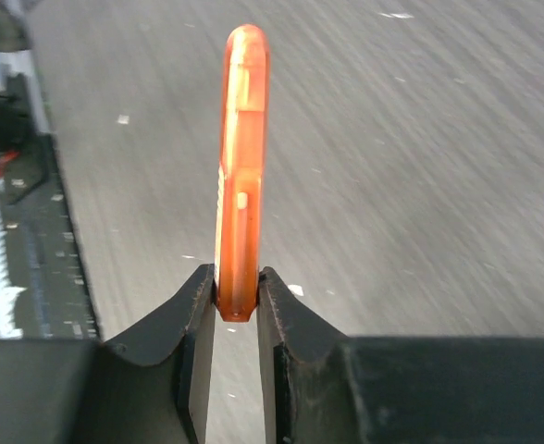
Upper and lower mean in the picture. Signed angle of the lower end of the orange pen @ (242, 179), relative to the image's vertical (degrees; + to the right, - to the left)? -2
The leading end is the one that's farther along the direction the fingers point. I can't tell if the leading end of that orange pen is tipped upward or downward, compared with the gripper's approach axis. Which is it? up
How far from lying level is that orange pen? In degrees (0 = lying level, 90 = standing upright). 25 deg
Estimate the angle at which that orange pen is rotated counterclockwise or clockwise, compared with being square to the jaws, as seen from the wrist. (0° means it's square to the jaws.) CW by 3 deg
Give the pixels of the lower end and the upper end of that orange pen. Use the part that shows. (237, 321) and (248, 25)
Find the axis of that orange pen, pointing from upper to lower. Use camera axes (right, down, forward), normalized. [-0.05, 0.98, 0.20]
